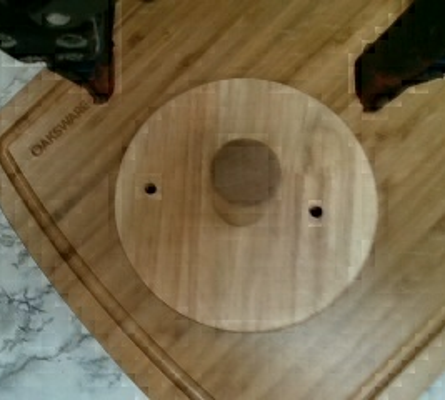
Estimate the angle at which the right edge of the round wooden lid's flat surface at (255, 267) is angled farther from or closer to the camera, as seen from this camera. farther by 4°
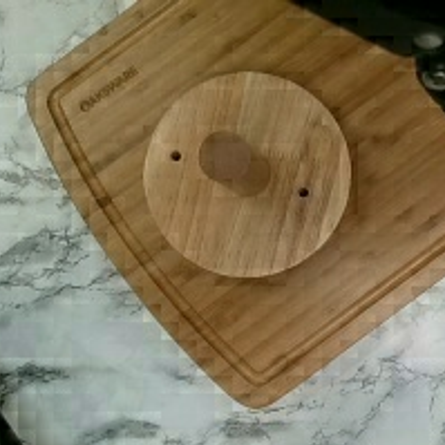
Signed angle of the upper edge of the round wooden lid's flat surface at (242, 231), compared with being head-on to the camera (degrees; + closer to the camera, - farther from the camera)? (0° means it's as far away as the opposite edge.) -5
